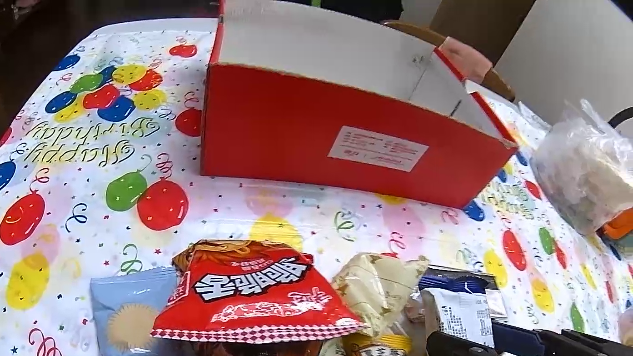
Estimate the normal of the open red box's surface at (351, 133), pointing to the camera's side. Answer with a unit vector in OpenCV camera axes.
[0.12, 0.75, -0.65]
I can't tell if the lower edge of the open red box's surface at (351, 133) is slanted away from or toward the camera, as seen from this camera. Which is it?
away from the camera
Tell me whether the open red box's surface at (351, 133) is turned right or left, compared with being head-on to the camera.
right
